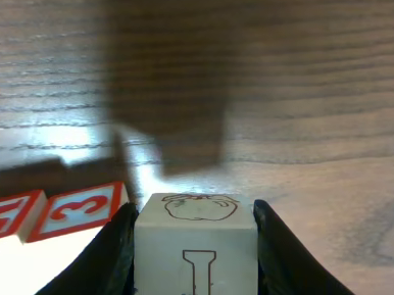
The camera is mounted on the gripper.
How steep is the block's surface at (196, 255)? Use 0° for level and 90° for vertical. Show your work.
Normal (right, down, forward): (0.02, 0.17, -0.99)
Up: (0.13, 0.35, -0.93)
Result: 13 deg
